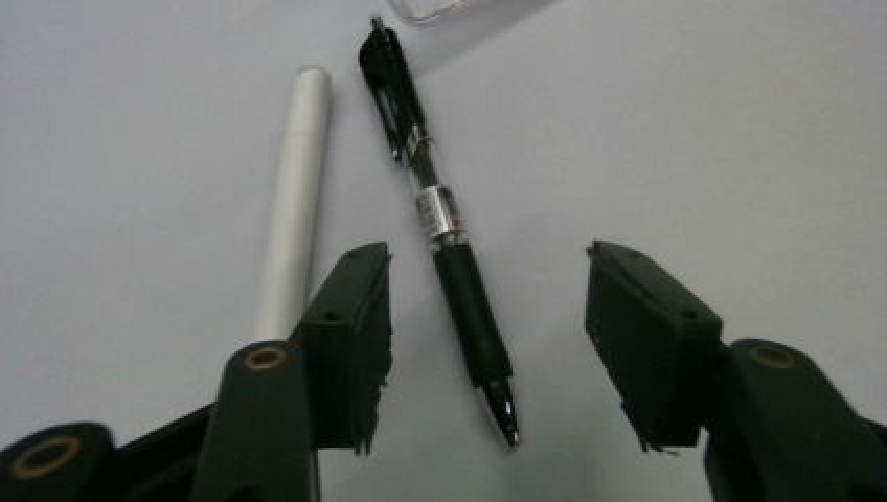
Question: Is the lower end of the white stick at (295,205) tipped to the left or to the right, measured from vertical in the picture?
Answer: to the left

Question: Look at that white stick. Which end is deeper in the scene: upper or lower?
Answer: the upper end

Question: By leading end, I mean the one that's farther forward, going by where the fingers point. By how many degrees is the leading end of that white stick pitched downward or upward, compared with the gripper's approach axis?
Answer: 55° upward

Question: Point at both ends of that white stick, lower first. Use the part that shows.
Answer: (275,341) and (317,66)

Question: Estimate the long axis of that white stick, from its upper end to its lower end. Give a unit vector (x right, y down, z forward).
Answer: (-0.04, 0.96, -0.29)

